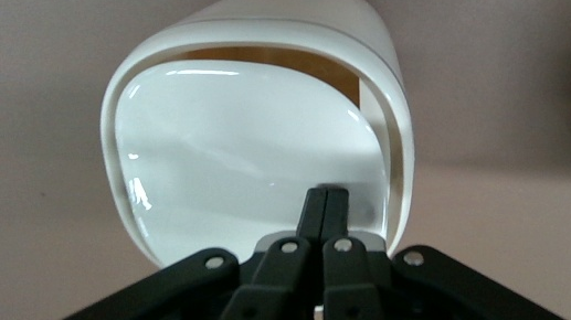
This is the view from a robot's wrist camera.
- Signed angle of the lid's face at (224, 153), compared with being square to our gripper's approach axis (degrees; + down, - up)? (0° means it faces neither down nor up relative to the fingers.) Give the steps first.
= Normal (right, down, forward): (-0.21, 0.56, -0.80)
Fingers: (0.17, -0.36, 0.92)
Result: 14
